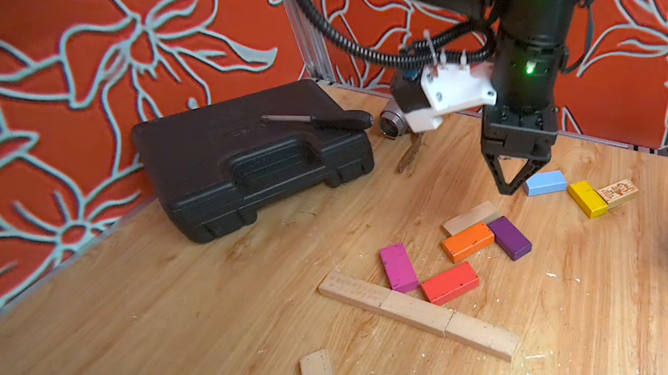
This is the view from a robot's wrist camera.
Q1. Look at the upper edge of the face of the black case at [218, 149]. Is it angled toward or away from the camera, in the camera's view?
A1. Away.

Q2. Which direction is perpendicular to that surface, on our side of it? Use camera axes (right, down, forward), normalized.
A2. (-0.26, -0.75, -0.61)

